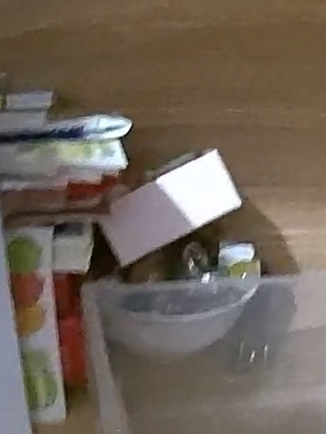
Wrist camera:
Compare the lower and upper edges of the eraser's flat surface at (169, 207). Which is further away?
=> Lower.
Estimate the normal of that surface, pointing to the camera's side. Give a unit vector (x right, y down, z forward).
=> (0.12, 0.17, -0.98)
